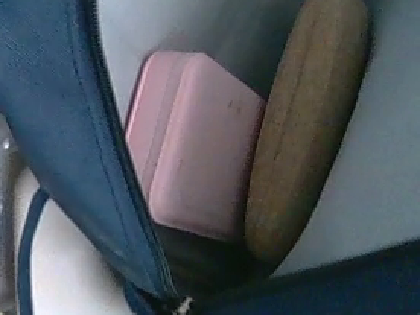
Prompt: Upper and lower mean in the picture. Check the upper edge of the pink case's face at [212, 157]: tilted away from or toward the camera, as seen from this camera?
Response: Toward the camera.

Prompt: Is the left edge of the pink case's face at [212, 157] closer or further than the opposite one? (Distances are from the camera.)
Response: Closer.

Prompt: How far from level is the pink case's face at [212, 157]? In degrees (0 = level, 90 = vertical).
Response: 8°.

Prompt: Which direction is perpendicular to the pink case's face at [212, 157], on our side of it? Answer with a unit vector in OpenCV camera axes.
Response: [0.87, 0.15, -0.47]

